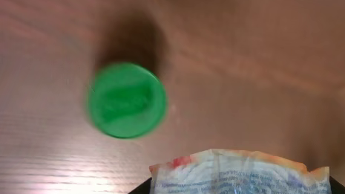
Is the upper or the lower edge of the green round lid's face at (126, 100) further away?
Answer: The lower edge
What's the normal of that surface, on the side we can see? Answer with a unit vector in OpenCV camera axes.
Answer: x=0.23, y=0.16, z=-0.96
